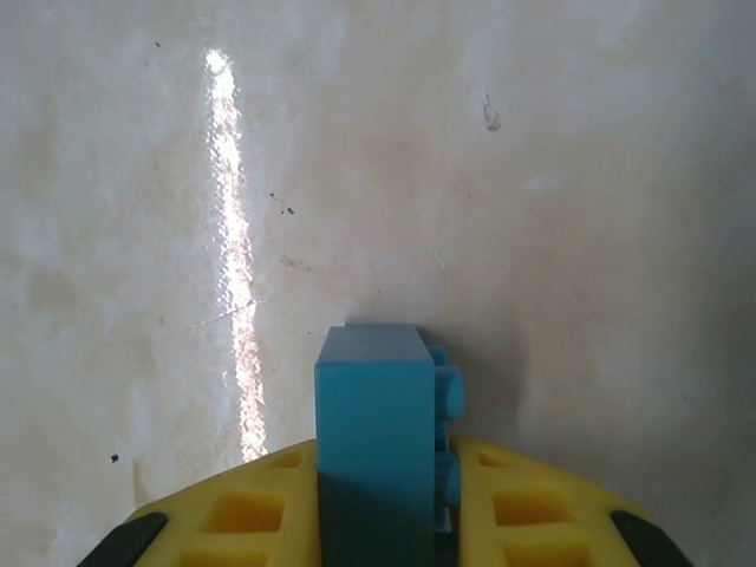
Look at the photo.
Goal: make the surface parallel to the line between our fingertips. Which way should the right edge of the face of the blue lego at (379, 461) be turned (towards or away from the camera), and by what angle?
Turn it 7 deg away from the camera.

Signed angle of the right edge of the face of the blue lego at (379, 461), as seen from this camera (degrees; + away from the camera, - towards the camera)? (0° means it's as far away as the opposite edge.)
-7

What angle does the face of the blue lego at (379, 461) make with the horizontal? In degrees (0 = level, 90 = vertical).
2 deg.

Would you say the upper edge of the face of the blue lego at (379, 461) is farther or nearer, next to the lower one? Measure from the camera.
Nearer.

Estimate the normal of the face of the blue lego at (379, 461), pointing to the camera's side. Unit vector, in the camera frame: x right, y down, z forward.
[-0.12, 0.09, -0.99]

